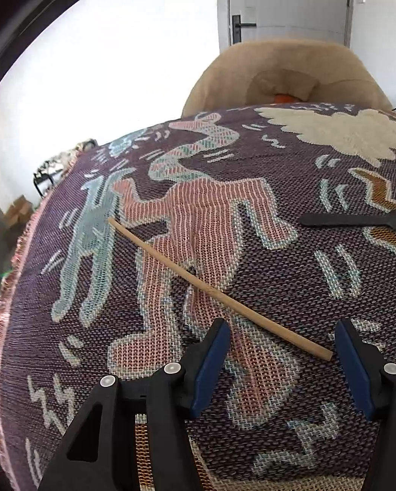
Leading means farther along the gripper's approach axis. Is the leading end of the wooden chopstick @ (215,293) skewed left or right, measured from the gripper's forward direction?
Left.
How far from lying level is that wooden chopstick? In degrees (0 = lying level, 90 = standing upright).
0°.
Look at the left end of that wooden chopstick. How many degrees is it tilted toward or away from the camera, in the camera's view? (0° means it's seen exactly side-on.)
39° away from the camera.
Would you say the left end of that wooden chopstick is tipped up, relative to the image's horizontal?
Yes.
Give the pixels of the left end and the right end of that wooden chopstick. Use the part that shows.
(108,218) and (331,357)
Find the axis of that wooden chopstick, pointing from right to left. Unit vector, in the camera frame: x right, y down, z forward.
[-0.70, -0.38, 0.60]
